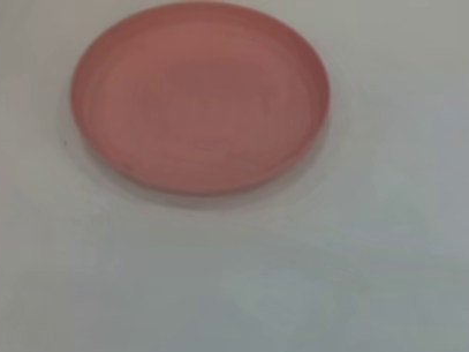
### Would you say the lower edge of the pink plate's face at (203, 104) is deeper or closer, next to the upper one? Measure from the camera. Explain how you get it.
Normal (right, down, forward): x=-0.01, y=-0.61, z=-0.79
Result: Closer.

